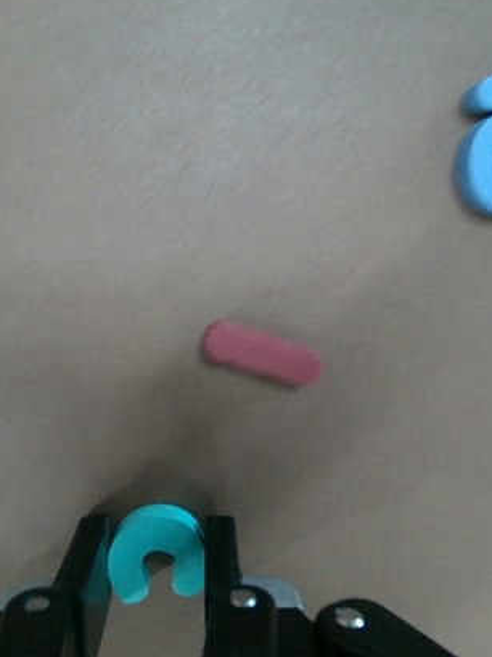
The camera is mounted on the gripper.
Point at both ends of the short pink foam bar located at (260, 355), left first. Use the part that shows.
(202, 335) and (319, 376)
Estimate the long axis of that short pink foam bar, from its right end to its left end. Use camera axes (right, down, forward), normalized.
(-0.92, -0.33, -0.20)
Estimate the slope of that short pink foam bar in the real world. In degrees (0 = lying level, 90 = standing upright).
1°
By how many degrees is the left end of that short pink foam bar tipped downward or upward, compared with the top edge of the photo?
19° upward
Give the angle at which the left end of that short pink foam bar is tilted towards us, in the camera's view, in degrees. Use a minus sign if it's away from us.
14
